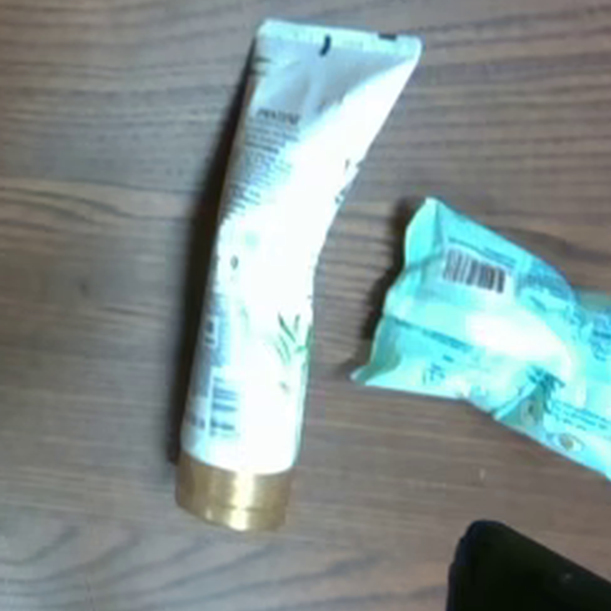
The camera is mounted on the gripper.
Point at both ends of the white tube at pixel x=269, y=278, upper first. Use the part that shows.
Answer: x=320, y=26 and x=217, y=522
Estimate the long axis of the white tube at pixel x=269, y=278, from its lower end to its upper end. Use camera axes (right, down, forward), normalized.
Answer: [0.20, -0.97, -0.12]
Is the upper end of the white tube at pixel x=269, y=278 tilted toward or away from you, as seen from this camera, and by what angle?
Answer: 6° toward
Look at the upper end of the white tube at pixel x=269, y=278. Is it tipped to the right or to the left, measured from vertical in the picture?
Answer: right
